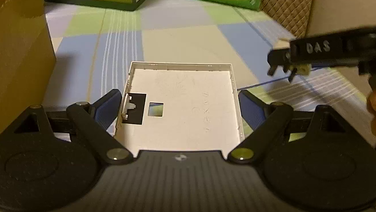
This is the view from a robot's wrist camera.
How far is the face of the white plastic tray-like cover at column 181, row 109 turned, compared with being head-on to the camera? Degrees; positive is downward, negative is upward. -29
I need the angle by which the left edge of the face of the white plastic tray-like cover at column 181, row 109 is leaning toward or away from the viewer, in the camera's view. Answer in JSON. {"direction": "away", "degrees": 2}
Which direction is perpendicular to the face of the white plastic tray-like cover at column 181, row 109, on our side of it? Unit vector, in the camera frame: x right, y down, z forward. x=-0.01, y=-0.49, z=-0.87
